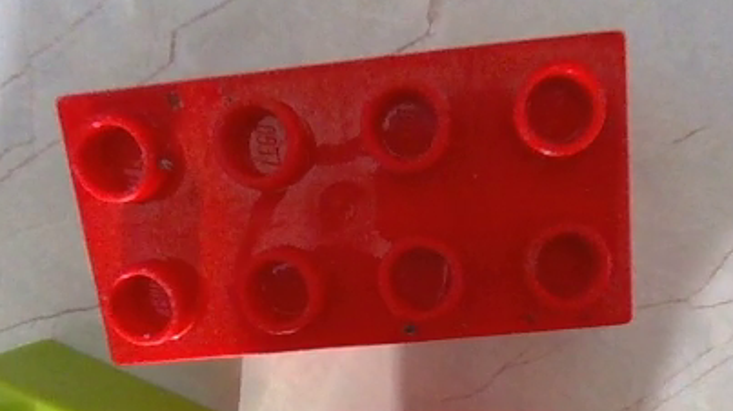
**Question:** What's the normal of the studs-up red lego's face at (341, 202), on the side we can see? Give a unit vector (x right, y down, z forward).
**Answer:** x=-0.17, y=0.01, z=-0.98

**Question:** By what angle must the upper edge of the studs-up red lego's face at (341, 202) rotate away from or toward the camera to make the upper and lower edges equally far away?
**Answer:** 0 degrees

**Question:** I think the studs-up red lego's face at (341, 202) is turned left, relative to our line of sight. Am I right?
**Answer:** yes

